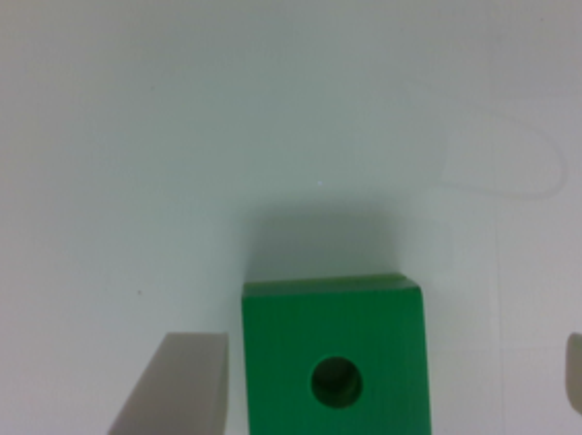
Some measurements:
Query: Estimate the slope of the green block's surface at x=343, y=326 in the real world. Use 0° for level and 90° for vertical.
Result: 1°
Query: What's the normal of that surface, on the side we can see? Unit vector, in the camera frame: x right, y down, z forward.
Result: (0.04, 0.06, -1.00)
